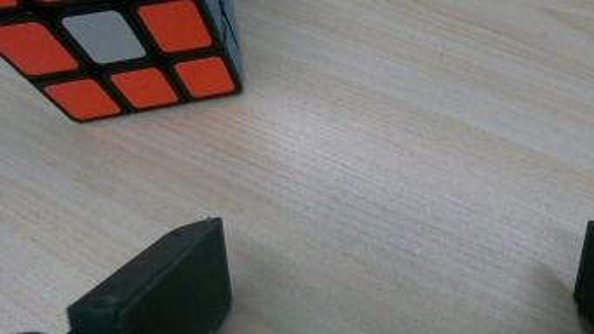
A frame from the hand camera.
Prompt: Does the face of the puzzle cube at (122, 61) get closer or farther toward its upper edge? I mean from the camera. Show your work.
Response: Normal (right, down, forward): x=0.11, y=0.81, z=-0.57
Result: Closer

